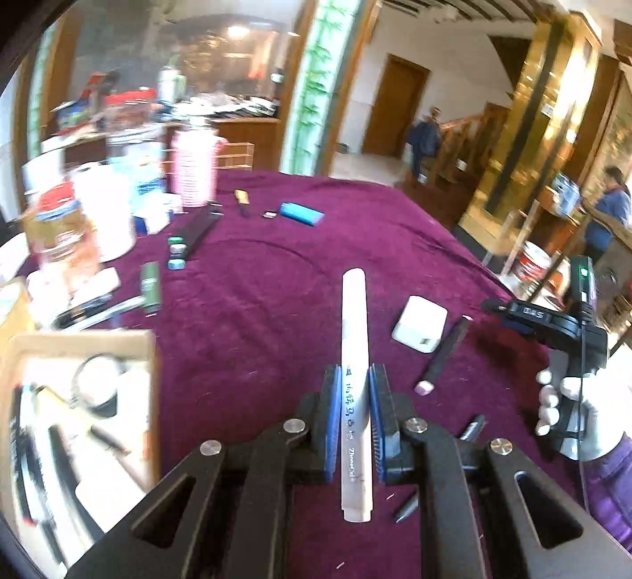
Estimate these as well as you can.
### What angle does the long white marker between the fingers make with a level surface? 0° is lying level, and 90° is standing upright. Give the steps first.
Ends: upper column 354, row 268; lower column 357, row 522
Axis, lower to upper (right, down, forward): x=0.07, y=-0.81, z=0.58
Up: x=0.15, y=-0.75, z=-0.64
Result: 15 deg

